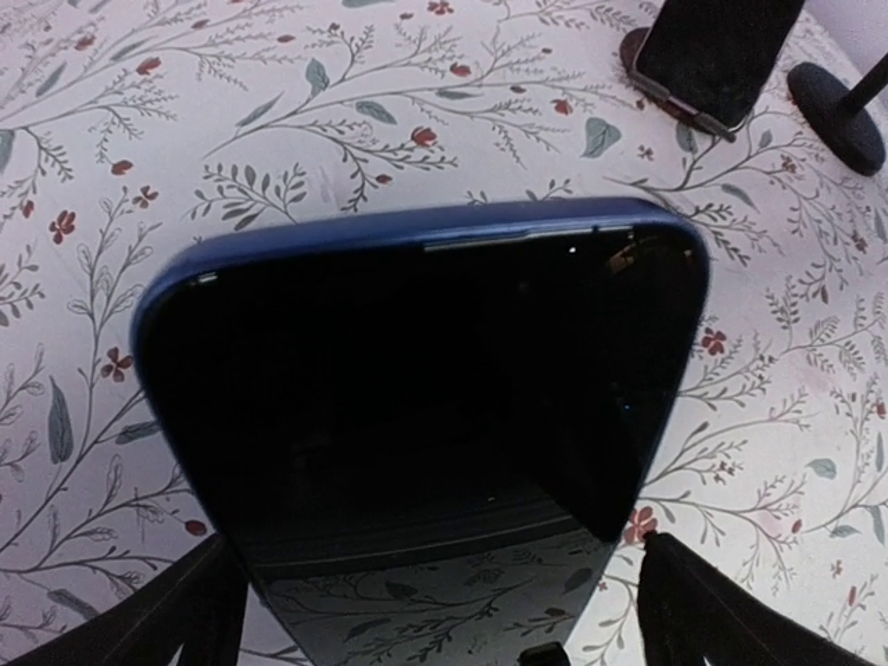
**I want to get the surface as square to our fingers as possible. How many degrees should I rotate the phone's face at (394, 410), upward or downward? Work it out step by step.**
Normal (right, down, forward): [0.23, 0.49, -0.84]
Fingers: [0.00, -0.44, 0.90]
Result: Turn it upward by 4 degrees

